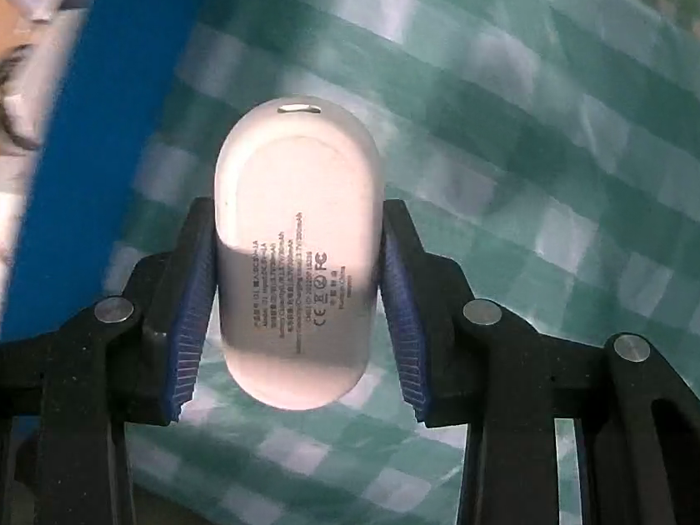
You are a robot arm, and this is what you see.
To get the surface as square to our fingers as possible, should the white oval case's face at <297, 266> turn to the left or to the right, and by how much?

Turn it left by 1 deg.

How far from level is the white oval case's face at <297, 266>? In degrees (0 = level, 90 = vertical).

9 deg.

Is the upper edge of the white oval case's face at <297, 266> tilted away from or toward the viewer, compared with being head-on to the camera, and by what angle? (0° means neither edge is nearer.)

Toward by 25 deg.

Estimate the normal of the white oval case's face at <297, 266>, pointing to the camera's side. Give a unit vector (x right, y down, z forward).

x=0.12, y=0.42, z=-0.90

